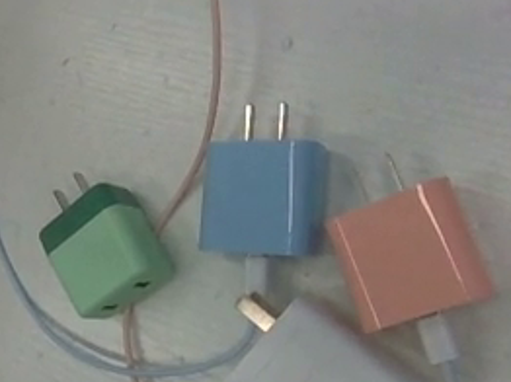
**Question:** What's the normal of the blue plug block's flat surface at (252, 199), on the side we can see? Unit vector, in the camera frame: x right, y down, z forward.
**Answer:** x=-0.40, y=-0.11, z=-0.91

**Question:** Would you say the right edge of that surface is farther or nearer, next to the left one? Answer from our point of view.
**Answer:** nearer

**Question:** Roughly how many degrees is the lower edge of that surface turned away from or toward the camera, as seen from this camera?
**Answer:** toward by 6°

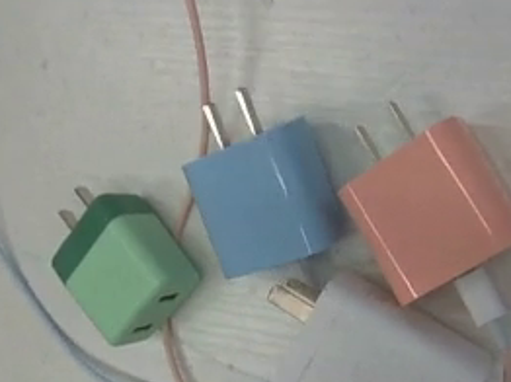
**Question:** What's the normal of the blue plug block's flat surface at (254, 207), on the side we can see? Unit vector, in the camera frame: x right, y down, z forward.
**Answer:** x=-0.53, y=0.04, z=-0.85

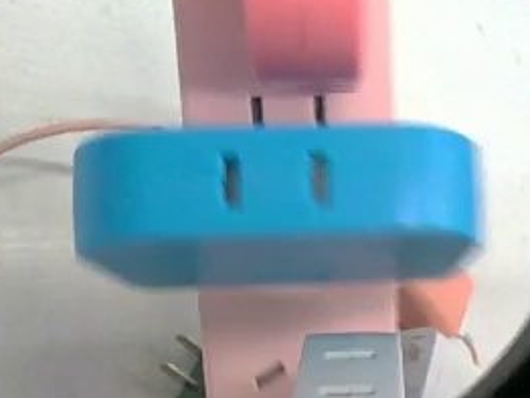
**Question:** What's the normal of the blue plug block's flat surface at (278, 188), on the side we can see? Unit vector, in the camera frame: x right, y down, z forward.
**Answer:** x=-0.15, y=-0.14, z=-0.98

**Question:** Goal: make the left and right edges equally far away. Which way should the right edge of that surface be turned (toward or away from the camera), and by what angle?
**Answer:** turn it away from the camera by 8°

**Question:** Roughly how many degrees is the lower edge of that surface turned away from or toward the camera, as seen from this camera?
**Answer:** toward by 9°

